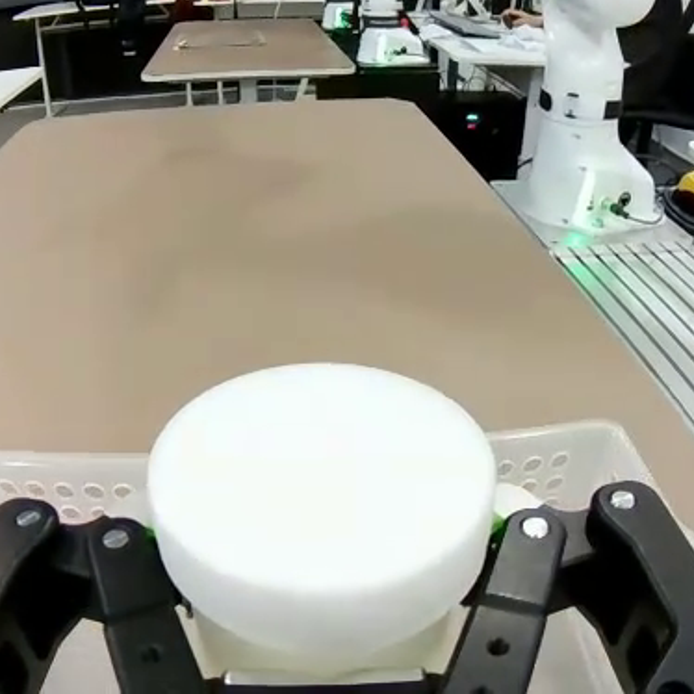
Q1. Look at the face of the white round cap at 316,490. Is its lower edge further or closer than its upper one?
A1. closer

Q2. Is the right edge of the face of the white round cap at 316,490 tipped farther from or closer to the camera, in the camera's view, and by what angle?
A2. closer to the camera by 3°

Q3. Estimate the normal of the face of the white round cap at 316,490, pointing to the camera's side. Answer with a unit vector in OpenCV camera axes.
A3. [-0.02, -0.81, -0.59]

